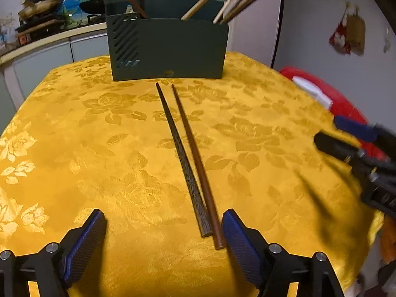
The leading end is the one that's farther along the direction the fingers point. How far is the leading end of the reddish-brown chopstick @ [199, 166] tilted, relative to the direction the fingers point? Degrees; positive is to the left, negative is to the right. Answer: 5
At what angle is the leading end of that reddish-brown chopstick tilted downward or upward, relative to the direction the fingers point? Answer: 32° up.
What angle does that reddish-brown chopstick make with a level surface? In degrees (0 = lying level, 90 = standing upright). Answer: 1°.
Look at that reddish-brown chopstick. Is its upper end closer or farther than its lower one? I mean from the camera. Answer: Farther.
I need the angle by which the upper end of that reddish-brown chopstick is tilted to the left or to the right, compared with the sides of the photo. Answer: 16° left.
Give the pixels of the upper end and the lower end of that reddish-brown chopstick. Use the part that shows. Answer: [172, 84] and [221, 249]
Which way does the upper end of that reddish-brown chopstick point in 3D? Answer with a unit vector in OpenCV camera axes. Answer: (-0.22, -0.67, 0.71)
